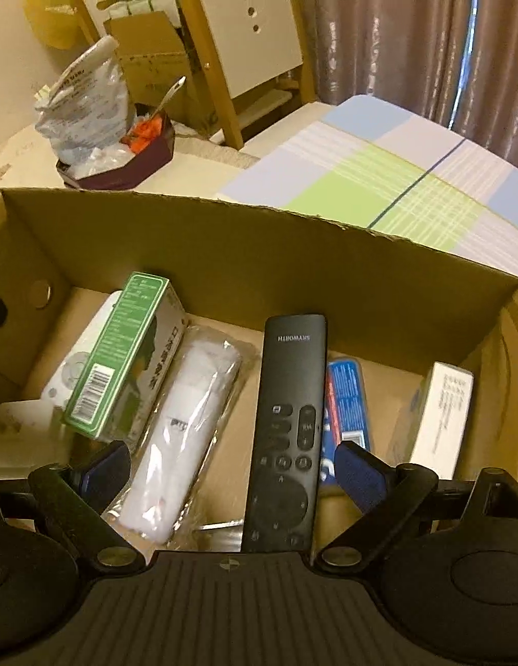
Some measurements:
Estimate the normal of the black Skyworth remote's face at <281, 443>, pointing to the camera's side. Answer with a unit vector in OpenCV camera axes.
[-0.25, -0.41, -0.88]

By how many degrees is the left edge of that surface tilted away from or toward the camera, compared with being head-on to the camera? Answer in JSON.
{"direction": "away", "degrees": 11}

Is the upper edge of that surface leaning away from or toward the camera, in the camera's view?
Away.

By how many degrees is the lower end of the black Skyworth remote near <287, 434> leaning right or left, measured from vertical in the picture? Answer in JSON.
{"direction": "left", "degrees": 6}

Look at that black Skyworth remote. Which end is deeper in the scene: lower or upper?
Upper.

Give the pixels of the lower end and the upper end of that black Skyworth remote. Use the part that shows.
<272, 556> and <298, 312>

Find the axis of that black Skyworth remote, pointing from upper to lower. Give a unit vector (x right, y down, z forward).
[-0.11, 0.91, -0.40]

